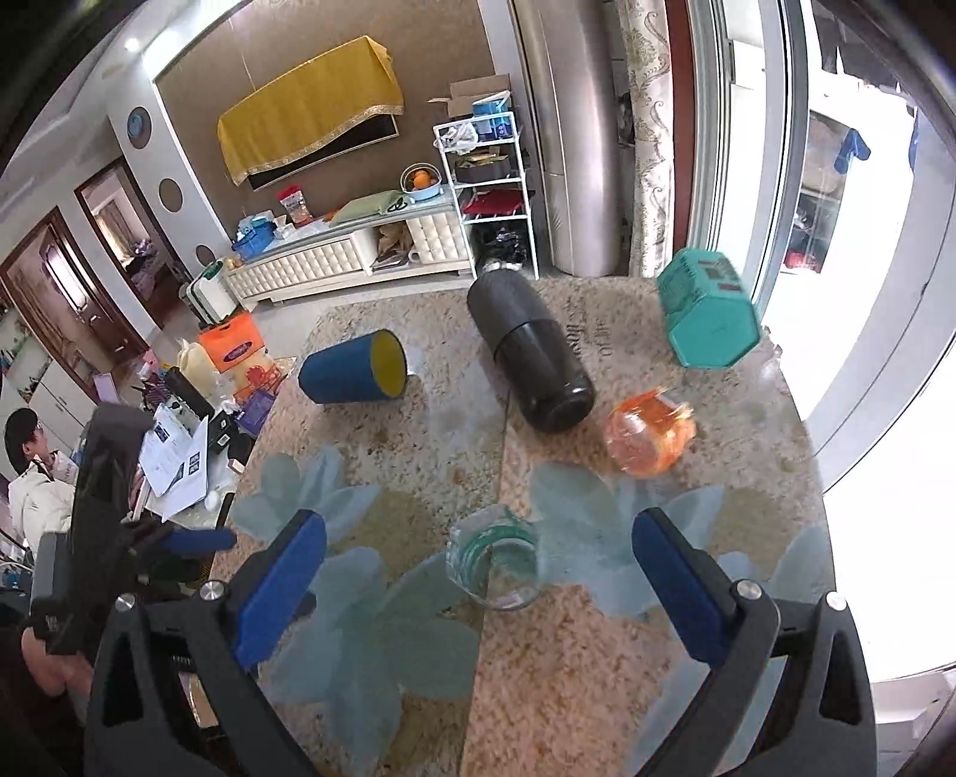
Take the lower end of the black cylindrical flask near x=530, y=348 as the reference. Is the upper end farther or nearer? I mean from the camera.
farther
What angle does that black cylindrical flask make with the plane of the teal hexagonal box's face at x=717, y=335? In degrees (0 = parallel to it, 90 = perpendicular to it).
61°
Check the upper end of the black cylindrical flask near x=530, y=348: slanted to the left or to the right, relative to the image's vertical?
to the left
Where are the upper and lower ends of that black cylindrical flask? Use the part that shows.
x=484, y=270 and x=573, y=428
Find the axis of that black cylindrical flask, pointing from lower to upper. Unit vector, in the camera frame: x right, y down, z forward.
x=-0.33, y=-0.79, z=0.52
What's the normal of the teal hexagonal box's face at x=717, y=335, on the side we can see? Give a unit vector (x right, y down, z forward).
x=-0.17, y=0.78, z=-0.60
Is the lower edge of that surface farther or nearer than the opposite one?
farther
